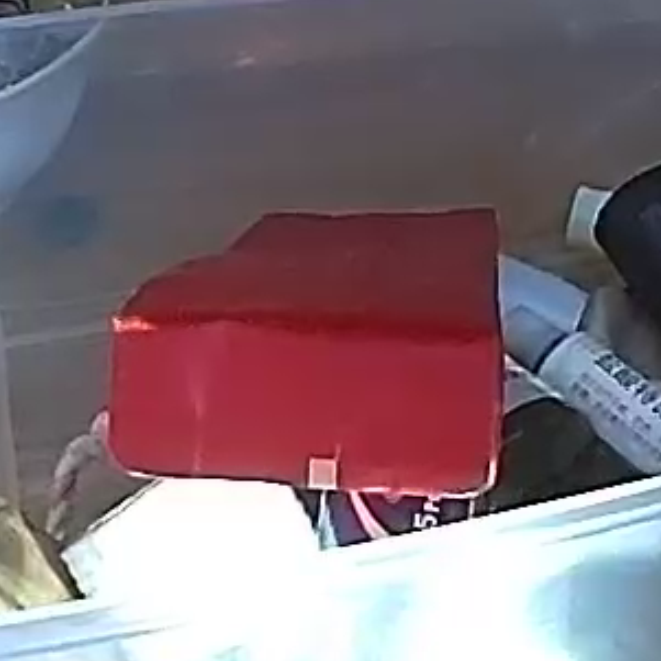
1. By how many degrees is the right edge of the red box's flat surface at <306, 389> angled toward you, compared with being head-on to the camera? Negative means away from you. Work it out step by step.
Normal (right, down, forward): x=-0.15, y=-0.03, z=-0.99
Result: 9
